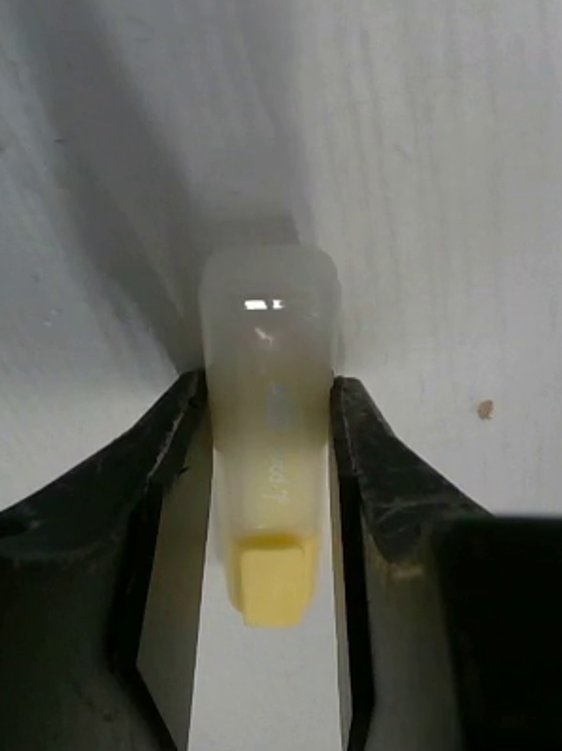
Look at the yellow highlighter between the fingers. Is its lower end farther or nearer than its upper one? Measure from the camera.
farther

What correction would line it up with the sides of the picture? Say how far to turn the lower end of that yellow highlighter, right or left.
turn it 2 degrees left

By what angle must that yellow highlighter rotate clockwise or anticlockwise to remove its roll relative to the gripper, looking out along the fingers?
0 degrees

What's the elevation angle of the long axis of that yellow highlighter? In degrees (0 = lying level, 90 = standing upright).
13 degrees

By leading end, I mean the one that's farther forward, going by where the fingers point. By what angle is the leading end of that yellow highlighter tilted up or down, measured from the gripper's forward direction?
69 degrees up

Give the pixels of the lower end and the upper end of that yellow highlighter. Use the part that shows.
(276,627) and (265,246)

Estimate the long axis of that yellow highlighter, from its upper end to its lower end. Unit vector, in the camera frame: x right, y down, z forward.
[0.02, 0.82, 0.57]

